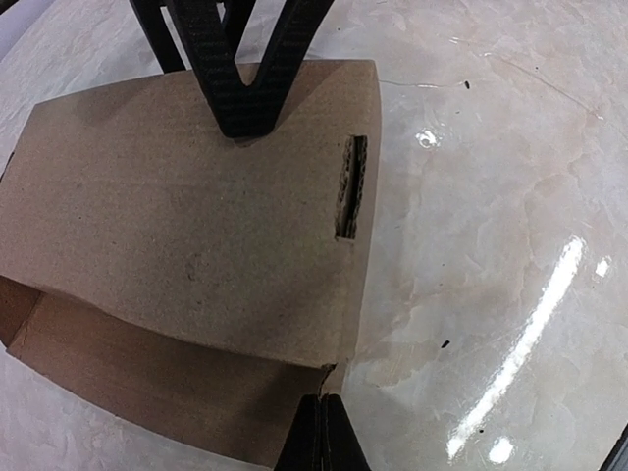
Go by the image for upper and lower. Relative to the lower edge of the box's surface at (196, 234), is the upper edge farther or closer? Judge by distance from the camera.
Farther.
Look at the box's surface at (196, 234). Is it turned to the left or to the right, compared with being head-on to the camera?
Left.
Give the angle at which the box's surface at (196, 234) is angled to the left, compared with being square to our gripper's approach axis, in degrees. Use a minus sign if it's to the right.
12
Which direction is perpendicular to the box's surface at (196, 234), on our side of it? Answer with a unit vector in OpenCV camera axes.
(-0.17, -0.27, -0.95)
